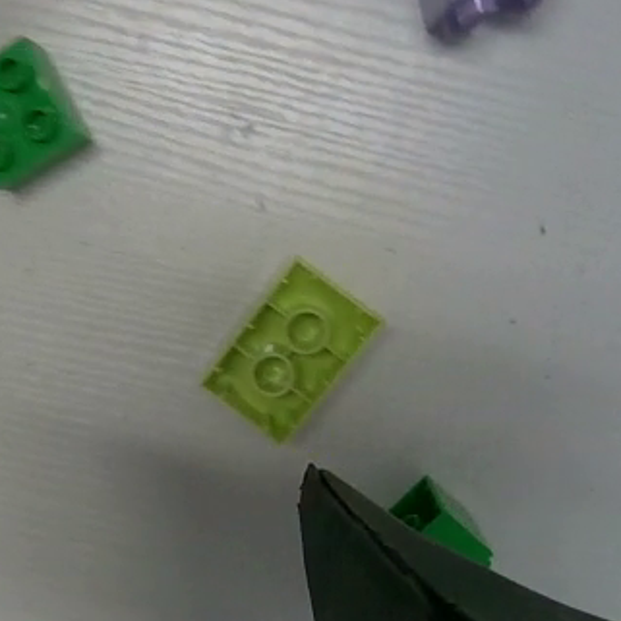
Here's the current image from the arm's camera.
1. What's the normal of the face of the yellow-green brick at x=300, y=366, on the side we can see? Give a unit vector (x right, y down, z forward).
x=-0.05, y=0.06, z=-1.00
